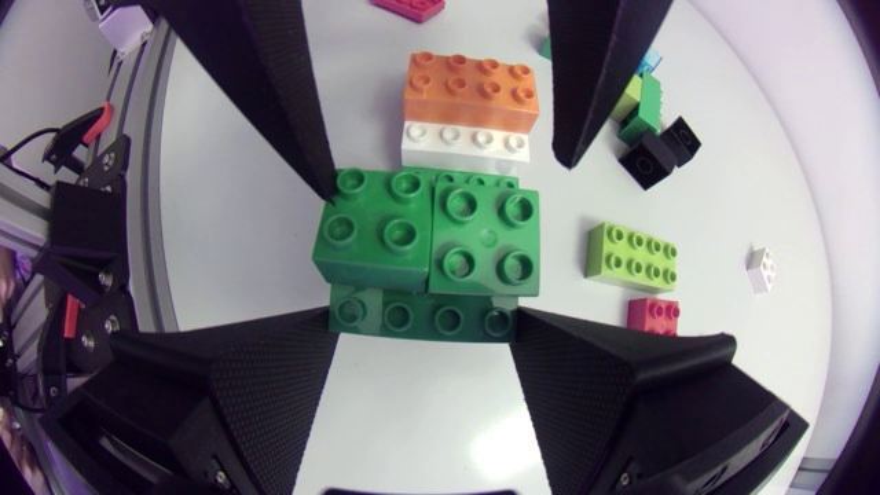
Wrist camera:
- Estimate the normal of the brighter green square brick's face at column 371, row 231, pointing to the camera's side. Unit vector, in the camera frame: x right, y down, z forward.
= x=0.05, y=-0.35, z=-0.94
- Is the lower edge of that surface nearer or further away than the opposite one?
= nearer
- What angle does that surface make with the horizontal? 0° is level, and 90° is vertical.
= 8°
